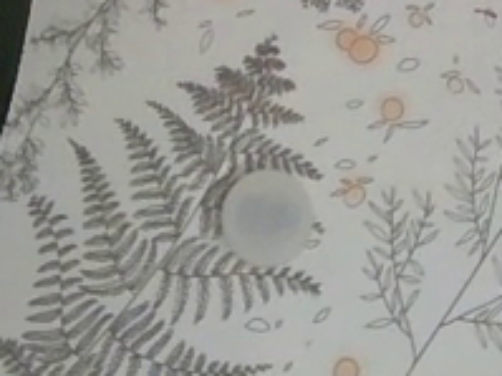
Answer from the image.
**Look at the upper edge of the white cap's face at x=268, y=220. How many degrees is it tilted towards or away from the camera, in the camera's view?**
2 degrees away from the camera

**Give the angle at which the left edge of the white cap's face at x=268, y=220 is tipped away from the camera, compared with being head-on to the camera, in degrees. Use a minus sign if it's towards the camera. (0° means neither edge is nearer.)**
-4

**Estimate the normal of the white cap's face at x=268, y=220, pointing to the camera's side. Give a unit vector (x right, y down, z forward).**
[0.06, -0.06, -1.00]

